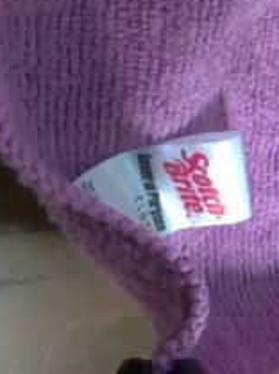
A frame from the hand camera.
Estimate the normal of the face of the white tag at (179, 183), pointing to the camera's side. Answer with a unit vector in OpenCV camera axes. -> x=0.42, y=0.38, z=-0.83
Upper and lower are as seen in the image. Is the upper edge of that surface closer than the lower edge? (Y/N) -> Y
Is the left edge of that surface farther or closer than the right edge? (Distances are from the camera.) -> closer
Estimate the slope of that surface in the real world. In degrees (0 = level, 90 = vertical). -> 3 degrees
